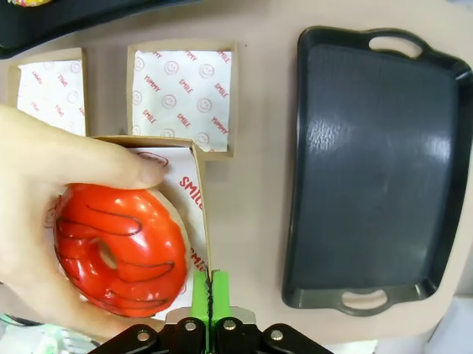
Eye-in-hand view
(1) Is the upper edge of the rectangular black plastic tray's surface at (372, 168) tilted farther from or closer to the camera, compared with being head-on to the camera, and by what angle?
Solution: 13° closer.
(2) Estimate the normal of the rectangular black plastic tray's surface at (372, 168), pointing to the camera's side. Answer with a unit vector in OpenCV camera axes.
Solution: (0.02, 0.23, -0.97)
